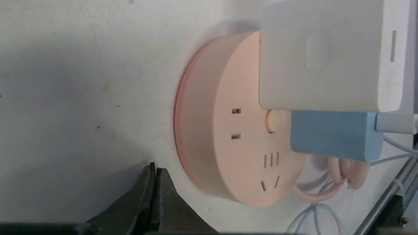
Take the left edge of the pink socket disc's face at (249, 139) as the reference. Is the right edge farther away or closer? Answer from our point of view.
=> Farther away.
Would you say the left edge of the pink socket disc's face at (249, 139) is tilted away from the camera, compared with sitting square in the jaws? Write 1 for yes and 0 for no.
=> 0
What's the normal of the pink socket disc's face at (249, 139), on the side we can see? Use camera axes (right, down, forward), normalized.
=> [0.72, 0.05, -0.70]
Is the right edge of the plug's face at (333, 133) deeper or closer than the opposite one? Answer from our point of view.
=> Closer.
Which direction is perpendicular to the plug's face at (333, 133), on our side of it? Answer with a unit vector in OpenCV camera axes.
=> [-0.66, -0.12, -0.74]
